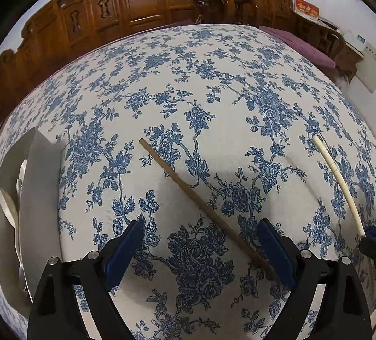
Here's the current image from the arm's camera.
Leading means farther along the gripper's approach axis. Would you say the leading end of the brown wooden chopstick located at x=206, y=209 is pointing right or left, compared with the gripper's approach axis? left
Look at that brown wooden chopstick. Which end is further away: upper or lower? the upper end
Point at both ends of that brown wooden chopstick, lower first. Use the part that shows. x=276, y=276 and x=139, y=139
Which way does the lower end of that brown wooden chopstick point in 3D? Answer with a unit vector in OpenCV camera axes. x=0.67, y=0.65, z=-0.36
